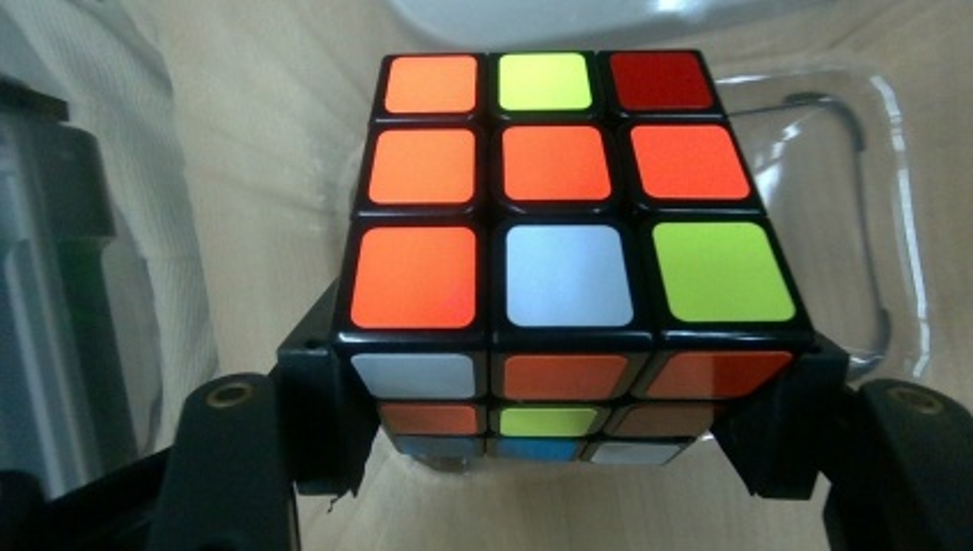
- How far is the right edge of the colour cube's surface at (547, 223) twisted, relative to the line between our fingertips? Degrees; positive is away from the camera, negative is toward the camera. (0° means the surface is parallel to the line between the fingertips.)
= -2
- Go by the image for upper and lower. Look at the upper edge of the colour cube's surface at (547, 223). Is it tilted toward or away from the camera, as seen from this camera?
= away from the camera
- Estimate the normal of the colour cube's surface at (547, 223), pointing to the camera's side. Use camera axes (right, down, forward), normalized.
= [-0.02, -0.49, -0.87]
